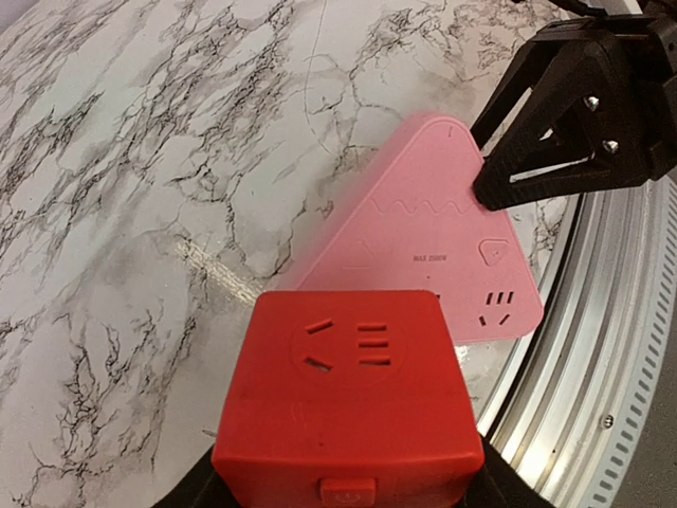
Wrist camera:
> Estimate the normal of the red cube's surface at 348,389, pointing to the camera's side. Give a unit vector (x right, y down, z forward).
x=-0.01, y=-0.86, z=-0.50
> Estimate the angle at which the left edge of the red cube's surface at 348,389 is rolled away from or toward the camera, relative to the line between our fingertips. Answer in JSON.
{"direction": "toward", "degrees": 1}
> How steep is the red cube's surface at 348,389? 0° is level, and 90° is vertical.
42°
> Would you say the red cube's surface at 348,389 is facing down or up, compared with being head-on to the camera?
up
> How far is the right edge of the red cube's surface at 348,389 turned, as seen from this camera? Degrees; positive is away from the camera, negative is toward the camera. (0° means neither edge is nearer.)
0
